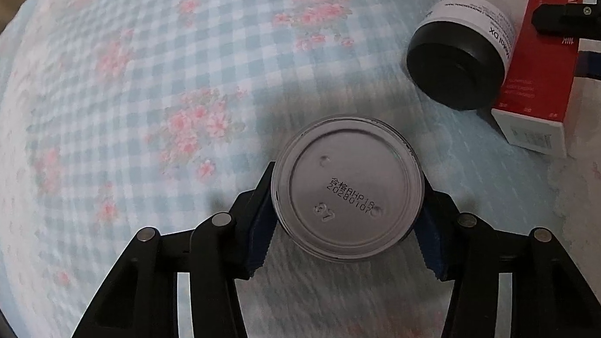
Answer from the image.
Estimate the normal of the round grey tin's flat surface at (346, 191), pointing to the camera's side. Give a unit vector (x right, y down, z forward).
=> [-0.15, -0.10, -0.98]
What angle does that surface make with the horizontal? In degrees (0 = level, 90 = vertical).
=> 2°
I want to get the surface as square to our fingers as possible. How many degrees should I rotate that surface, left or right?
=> 0°
